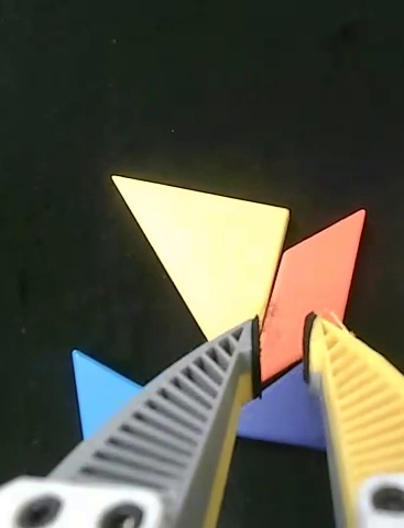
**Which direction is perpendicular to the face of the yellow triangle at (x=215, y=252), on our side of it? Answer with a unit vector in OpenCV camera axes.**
x=-0.20, y=-0.36, z=-0.91

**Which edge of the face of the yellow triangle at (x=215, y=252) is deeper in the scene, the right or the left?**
Left.

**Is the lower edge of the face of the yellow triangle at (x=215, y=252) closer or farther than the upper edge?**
Closer.

